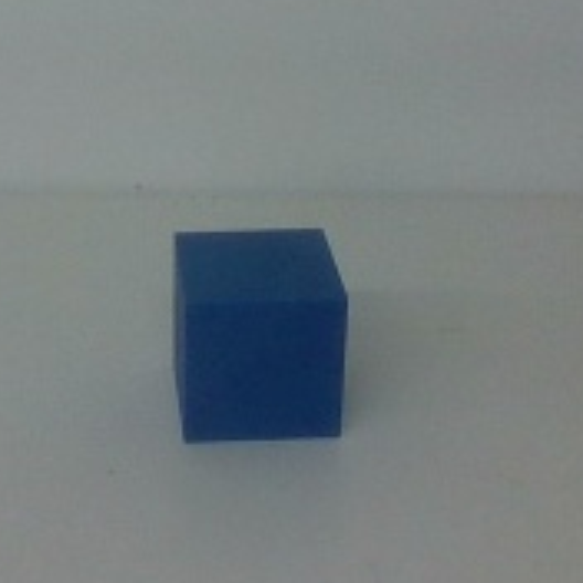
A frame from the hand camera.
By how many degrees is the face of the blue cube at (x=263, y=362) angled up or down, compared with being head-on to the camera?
Down by 38°
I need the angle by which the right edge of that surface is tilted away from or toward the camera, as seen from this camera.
Away from the camera by 11°
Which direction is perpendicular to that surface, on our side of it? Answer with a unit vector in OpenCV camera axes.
(0.16, 0.58, -0.80)
